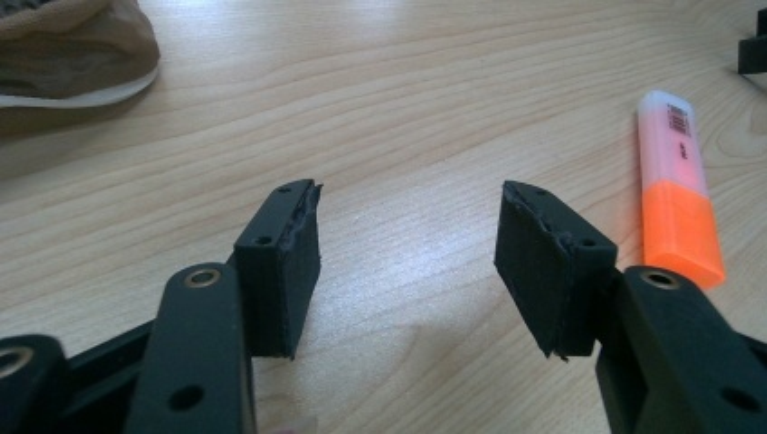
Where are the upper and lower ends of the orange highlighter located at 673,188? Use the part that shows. 657,89 and 689,289
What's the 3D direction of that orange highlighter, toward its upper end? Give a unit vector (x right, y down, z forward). [0.35, -0.71, 0.61]
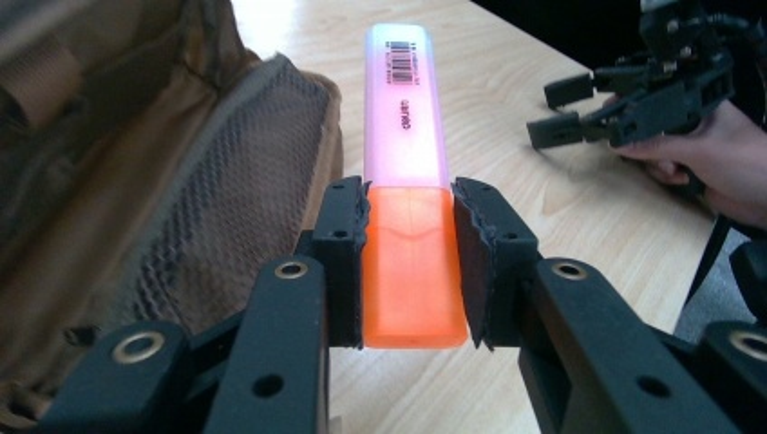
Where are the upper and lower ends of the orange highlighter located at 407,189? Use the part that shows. 397,22 and 416,348
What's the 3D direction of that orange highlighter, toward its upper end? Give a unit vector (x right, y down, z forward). [-0.02, -0.86, 0.52]
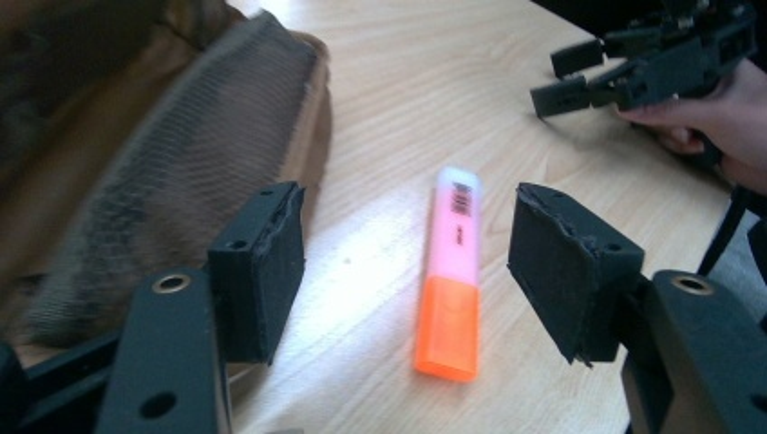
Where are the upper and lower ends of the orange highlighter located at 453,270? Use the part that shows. 458,167 and 446,379
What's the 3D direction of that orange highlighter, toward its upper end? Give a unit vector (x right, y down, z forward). [0.16, -0.73, 0.67]
